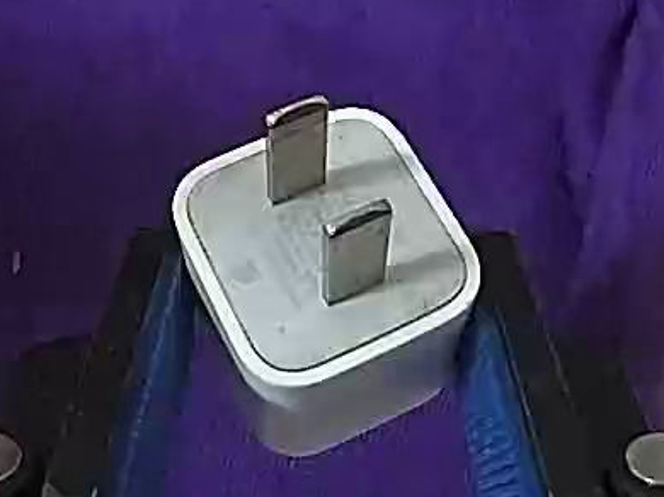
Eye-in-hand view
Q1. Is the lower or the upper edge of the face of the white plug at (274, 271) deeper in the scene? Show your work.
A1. Normal (right, down, forward): x=0.01, y=-0.31, z=-0.95
Result: The upper edge.

